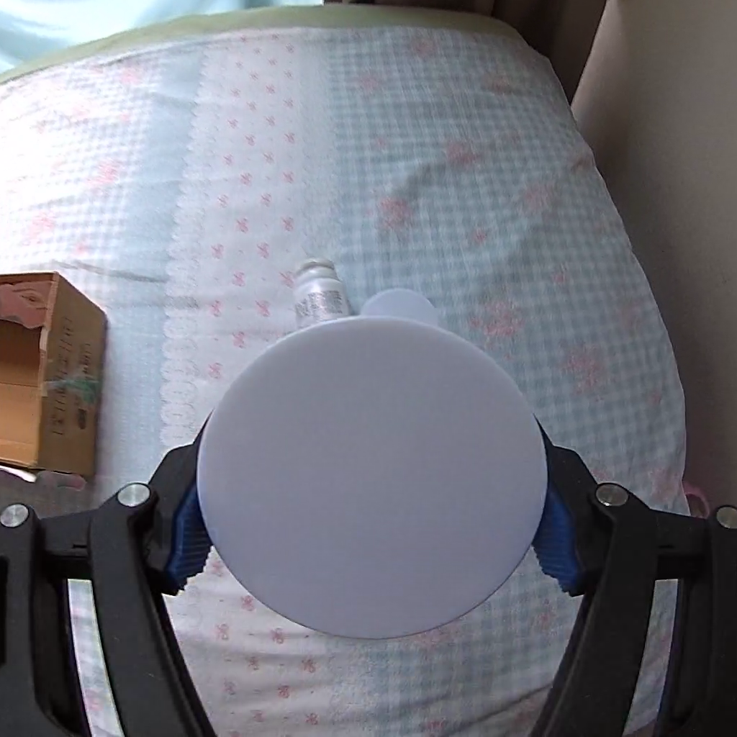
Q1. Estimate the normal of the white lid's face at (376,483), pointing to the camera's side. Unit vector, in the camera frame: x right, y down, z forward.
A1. [0.01, -0.05, -1.00]

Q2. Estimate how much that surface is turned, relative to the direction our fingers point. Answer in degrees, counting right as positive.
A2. 0

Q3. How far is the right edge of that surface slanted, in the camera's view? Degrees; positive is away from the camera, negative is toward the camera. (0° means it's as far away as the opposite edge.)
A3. 1

